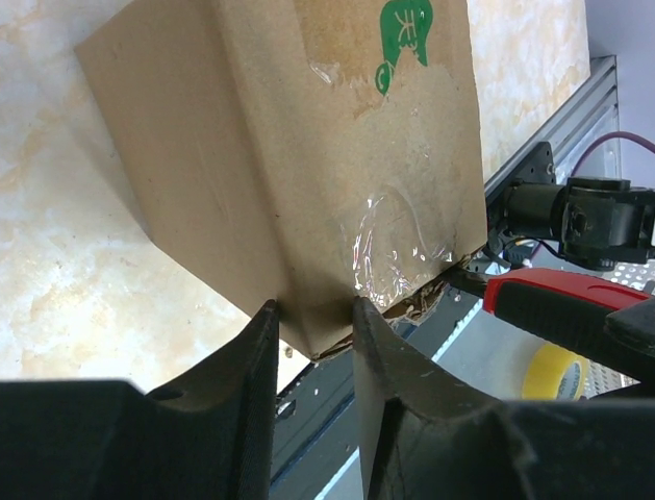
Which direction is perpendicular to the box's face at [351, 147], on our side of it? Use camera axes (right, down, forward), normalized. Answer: x=0.55, y=0.21, z=-0.81
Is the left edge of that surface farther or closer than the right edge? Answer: Closer
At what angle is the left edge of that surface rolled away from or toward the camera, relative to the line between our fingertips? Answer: 32 deg toward
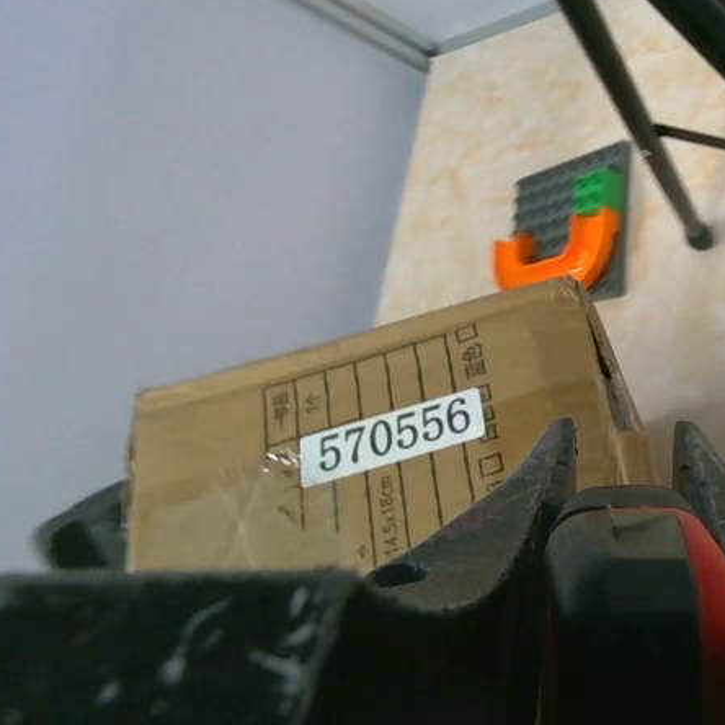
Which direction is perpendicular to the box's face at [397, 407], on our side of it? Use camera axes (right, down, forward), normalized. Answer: x=-0.24, y=-0.47, z=-0.85
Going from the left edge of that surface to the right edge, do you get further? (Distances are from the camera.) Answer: No
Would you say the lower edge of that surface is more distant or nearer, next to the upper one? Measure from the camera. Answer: Nearer
